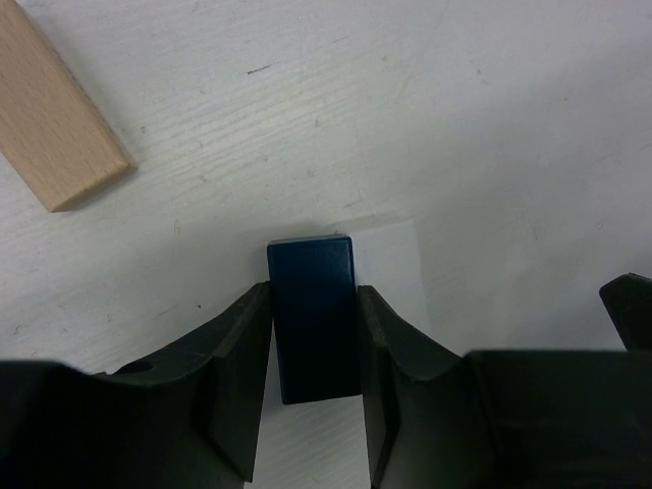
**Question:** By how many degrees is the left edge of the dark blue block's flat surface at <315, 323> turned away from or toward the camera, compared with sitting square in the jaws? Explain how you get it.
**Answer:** Normal (right, down, forward): x=0.08, y=0.04, z=-1.00
Line between the fingertips: x=1.00, y=0.00, z=0.00
Result: Toward by 5 degrees

